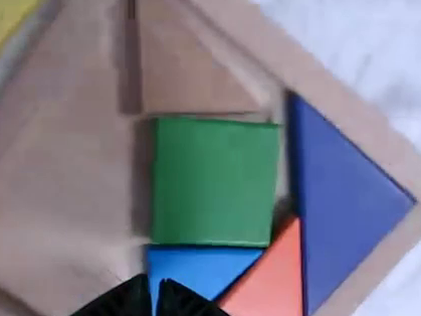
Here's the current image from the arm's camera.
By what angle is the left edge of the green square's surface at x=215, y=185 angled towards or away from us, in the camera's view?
Towards us by 6 degrees.

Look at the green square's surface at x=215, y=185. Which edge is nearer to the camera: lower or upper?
The upper edge.

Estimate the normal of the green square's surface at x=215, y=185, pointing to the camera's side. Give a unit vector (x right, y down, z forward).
(0.09, 0.08, -0.99)

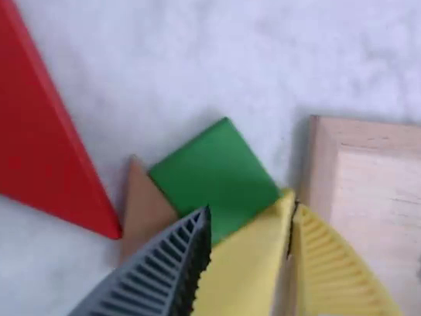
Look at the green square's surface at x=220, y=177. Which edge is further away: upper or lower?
The lower edge.

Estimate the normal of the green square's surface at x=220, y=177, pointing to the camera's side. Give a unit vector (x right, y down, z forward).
(0.09, 0.13, -0.99)

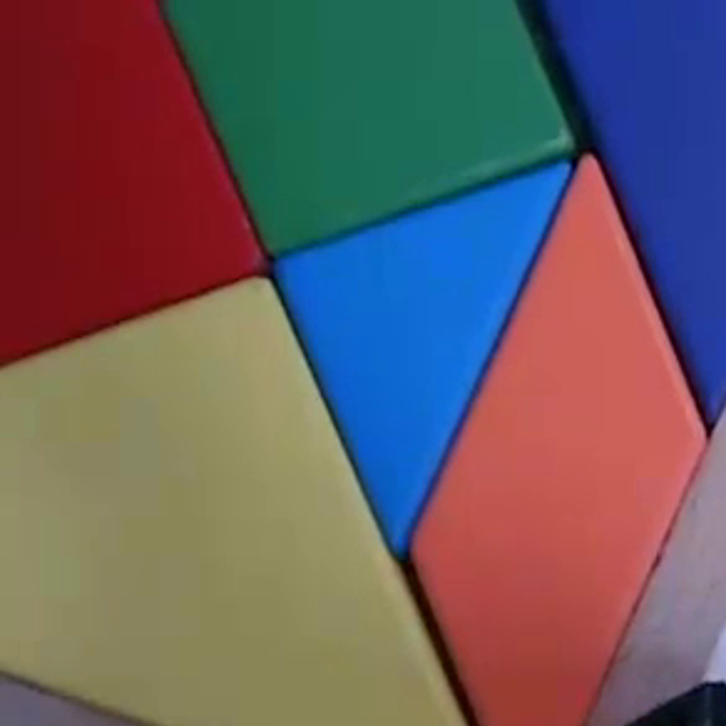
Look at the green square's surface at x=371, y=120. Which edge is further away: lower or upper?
The upper edge.

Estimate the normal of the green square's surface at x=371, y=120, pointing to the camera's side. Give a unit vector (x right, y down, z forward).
(-0.31, -0.22, -0.92)

